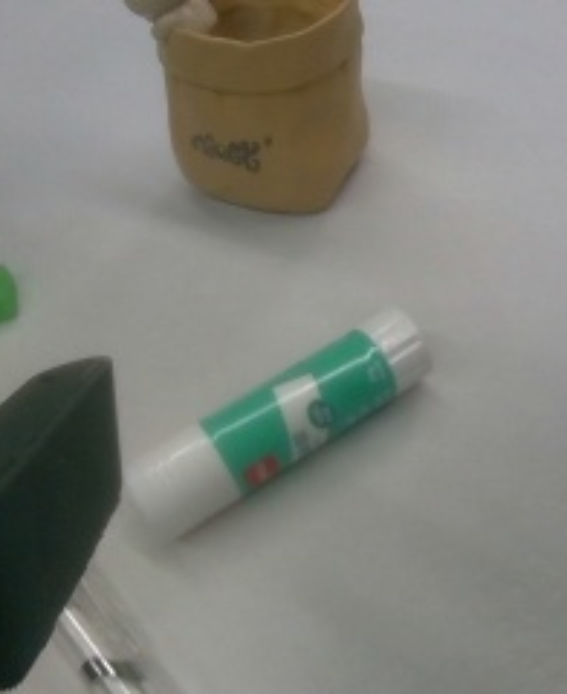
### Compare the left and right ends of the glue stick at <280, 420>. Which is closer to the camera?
The left end.

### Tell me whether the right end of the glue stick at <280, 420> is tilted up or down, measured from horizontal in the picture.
Up.

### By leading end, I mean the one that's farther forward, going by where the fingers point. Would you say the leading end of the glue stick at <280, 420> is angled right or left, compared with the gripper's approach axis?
Right.

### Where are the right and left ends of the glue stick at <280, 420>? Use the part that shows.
<420, 334> and <135, 510>

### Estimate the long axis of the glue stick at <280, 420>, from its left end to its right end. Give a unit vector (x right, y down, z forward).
x=0.84, y=-0.49, z=0.22

